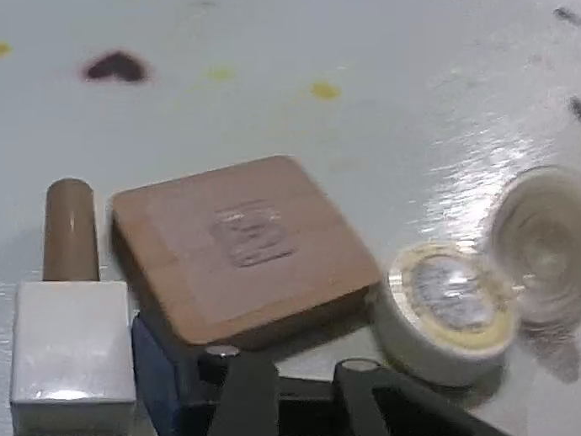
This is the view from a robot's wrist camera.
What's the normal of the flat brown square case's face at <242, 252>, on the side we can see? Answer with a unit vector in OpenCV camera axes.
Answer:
[0.24, -0.69, -0.68]
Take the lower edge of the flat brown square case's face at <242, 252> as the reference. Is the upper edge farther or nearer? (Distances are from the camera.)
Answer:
farther
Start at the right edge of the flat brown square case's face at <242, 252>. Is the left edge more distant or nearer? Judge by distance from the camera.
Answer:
nearer
